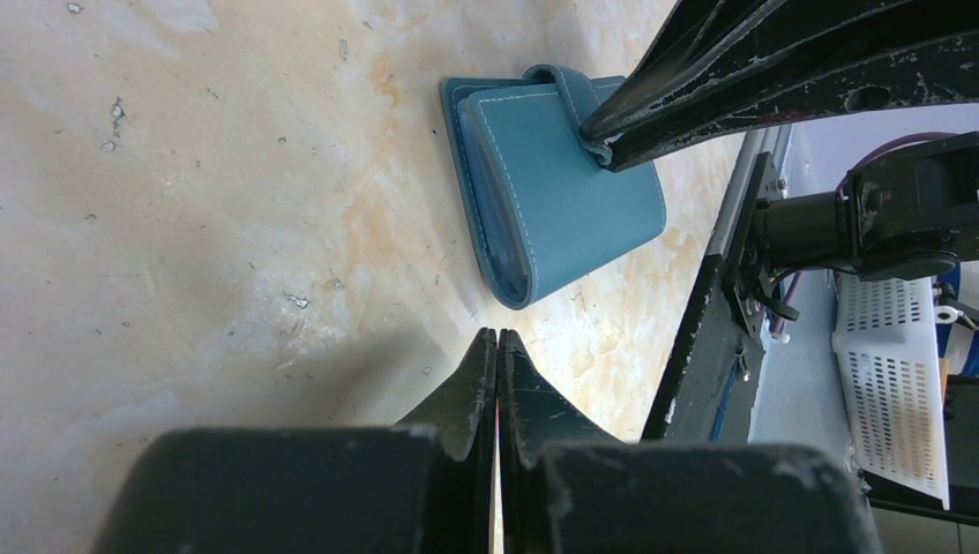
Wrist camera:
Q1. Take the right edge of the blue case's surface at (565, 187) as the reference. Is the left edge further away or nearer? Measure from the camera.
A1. nearer

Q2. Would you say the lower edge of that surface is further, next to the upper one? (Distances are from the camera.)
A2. no

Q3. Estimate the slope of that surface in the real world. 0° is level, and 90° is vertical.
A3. 7 deg

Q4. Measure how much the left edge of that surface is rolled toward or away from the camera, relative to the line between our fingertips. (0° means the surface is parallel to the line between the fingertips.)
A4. 42 deg toward

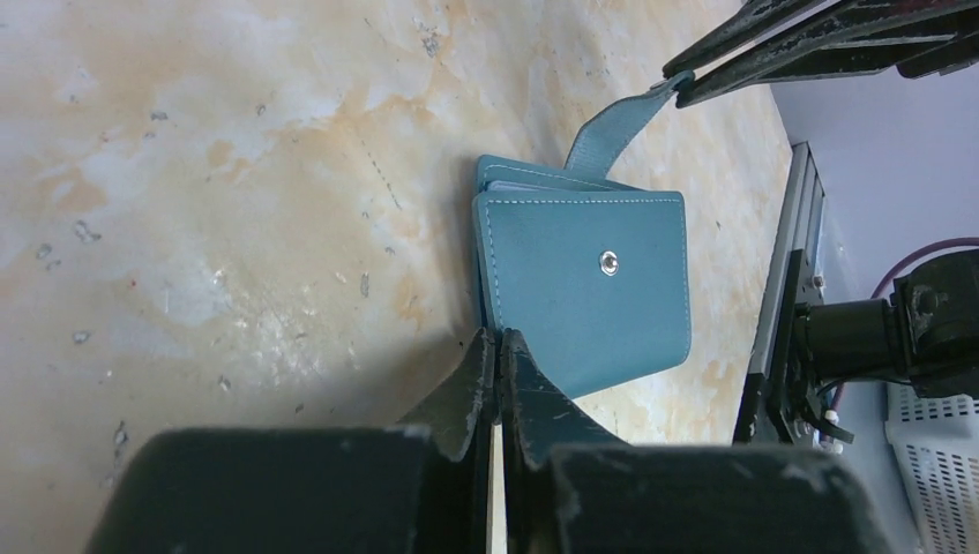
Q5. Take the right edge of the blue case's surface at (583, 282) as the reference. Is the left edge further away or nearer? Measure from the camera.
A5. nearer

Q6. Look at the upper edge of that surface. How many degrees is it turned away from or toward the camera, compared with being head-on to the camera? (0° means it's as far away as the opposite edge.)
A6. 2 deg away

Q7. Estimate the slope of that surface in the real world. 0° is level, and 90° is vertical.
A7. 13 deg

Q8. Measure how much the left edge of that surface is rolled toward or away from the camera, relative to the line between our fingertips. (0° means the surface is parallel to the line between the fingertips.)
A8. 35 deg toward

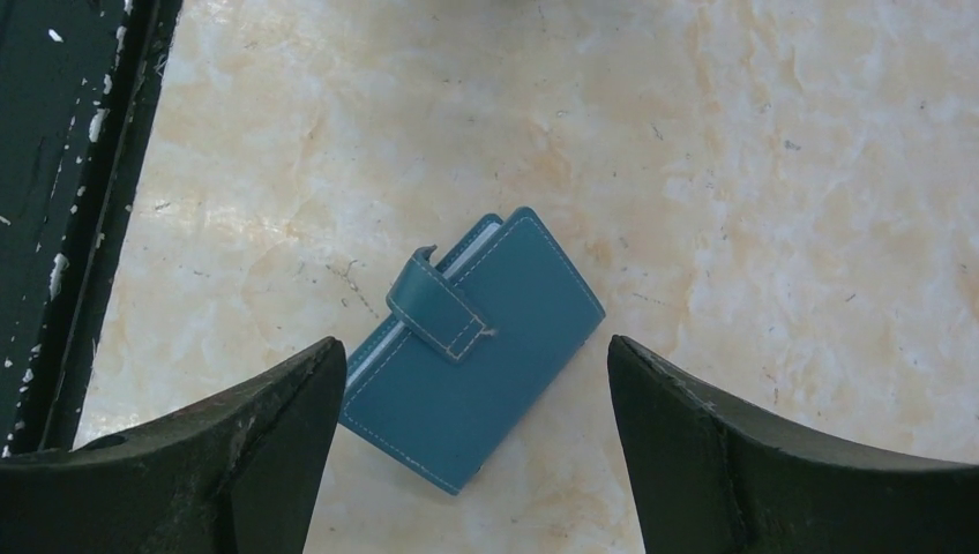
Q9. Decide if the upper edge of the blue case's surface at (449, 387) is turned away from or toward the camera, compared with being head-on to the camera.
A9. toward

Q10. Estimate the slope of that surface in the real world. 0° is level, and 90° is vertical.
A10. 25 deg

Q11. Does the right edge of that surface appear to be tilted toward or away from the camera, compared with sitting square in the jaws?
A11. away

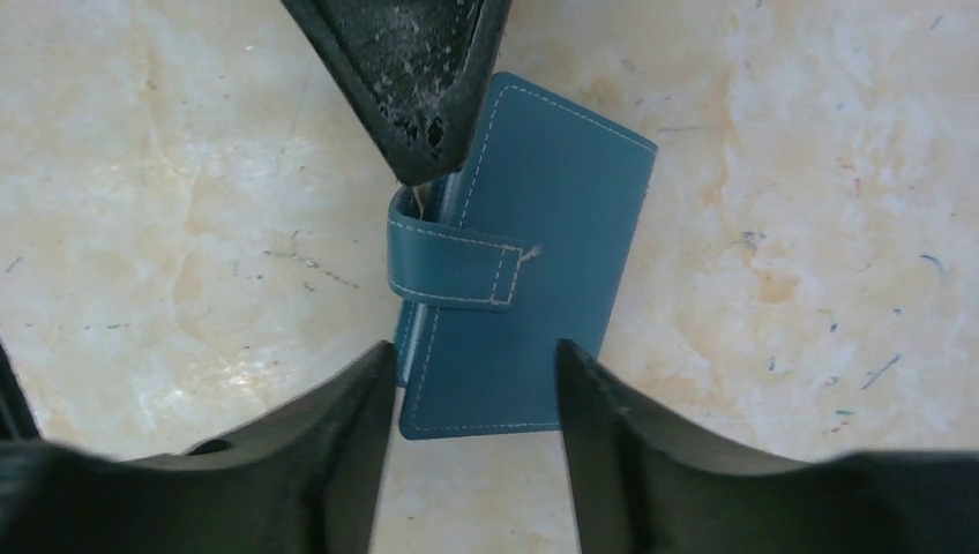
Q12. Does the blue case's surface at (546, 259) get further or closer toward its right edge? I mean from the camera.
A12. further

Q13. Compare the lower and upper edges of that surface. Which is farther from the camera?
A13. lower

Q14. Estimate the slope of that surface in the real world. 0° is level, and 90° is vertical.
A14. 20 deg

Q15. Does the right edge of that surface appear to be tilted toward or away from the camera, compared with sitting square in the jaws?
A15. away

